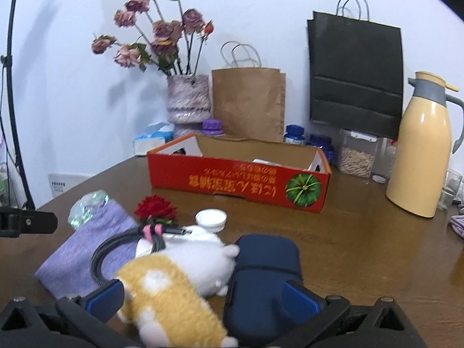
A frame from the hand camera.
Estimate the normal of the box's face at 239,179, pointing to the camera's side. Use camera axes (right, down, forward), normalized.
x=-0.26, y=0.35, z=-0.90
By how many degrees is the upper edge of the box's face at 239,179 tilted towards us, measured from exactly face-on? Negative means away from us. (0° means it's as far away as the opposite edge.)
22
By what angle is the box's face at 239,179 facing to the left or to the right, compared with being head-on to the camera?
To the left by 14 deg.
